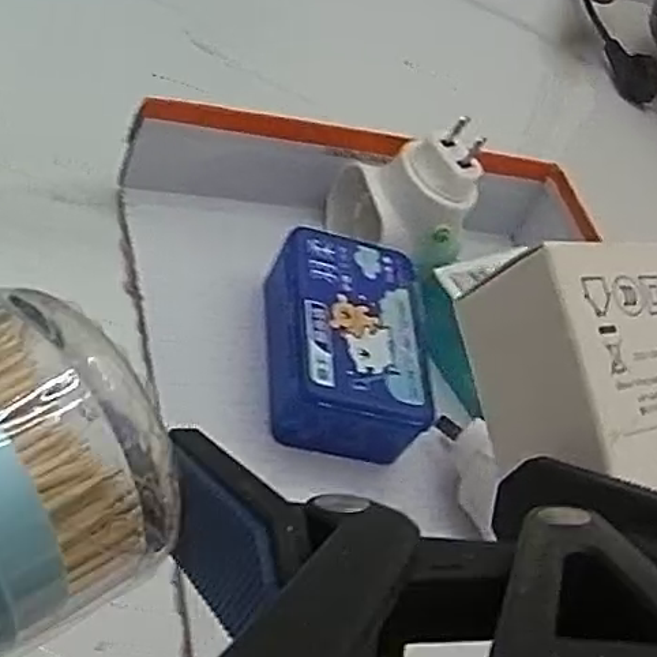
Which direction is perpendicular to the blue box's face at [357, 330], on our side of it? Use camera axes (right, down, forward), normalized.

[0.40, -0.62, -0.68]

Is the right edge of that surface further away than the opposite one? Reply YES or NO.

YES

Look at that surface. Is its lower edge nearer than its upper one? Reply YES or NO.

YES

